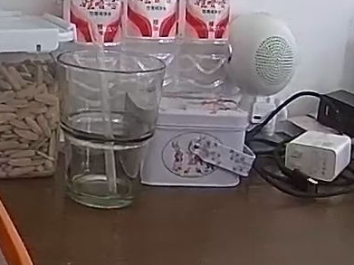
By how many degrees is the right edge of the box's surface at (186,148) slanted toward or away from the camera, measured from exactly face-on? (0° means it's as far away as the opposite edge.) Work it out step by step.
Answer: Normal (right, down, forward): [0.33, 0.24, -0.92]
Result: Away by 20°
